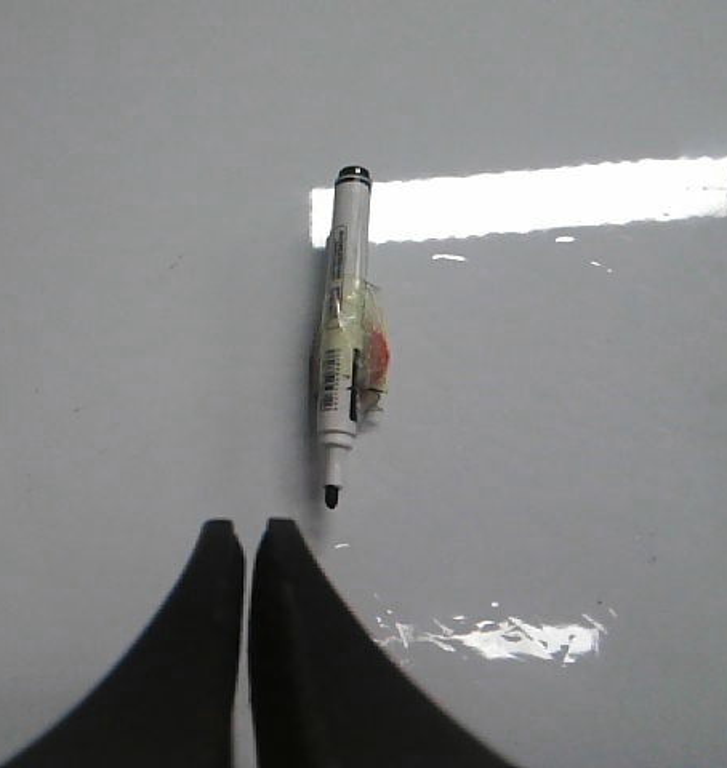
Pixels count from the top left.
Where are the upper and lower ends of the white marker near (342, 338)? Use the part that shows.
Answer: (353, 166) and (331, 508)
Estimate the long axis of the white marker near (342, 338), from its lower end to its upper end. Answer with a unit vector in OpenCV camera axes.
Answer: (0.05, -0.95, 0.30)
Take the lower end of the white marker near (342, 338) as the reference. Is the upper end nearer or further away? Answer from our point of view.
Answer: Further away
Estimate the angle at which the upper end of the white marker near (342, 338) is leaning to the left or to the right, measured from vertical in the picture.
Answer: 4° right
